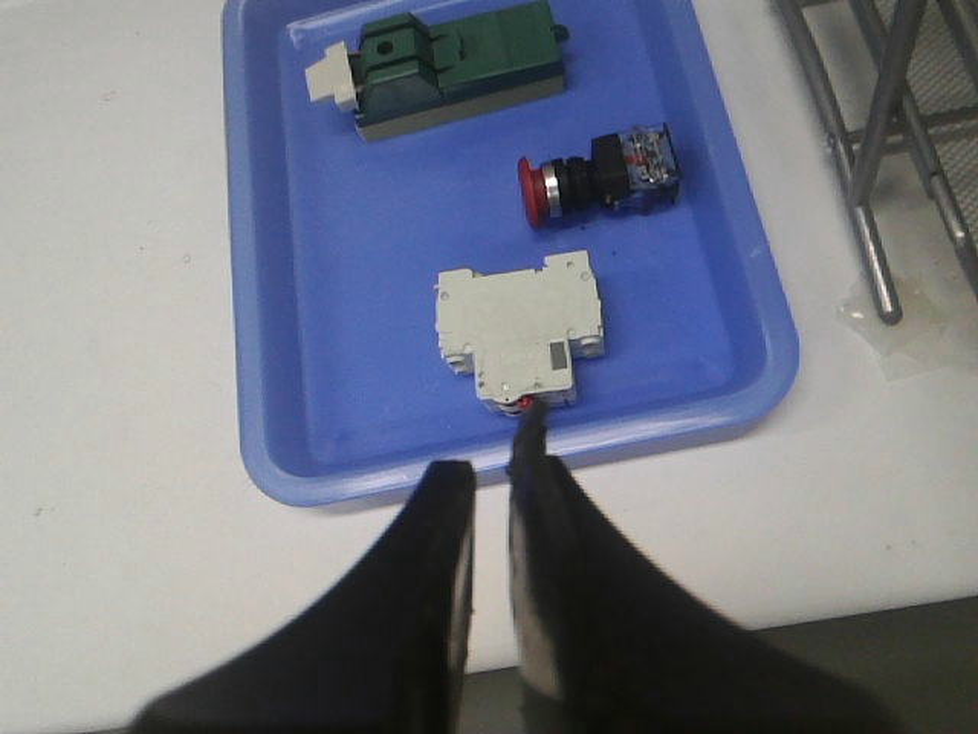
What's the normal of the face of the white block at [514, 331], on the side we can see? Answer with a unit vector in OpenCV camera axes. [-0.15, -0.26, -0.95]
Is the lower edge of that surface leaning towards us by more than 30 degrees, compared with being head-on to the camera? No
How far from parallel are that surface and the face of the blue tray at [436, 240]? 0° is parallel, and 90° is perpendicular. 1 degree
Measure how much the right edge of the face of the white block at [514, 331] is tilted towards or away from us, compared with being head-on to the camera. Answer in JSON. {"direction": "towards", "degrees": 7}
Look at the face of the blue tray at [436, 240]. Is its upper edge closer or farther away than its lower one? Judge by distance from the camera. Farther away
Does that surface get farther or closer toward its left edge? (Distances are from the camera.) Farther
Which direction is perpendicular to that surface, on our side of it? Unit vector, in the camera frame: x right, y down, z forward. [-0.16, -0.26, -0.95]
